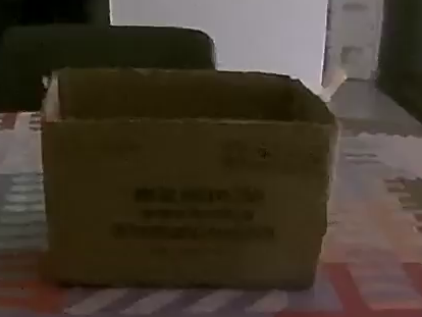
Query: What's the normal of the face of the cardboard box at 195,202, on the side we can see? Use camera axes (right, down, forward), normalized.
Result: x=0.12, y=0.41, z=-0.90
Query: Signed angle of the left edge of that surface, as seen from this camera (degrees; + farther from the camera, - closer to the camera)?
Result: -6
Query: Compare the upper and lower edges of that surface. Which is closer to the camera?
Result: Upper.
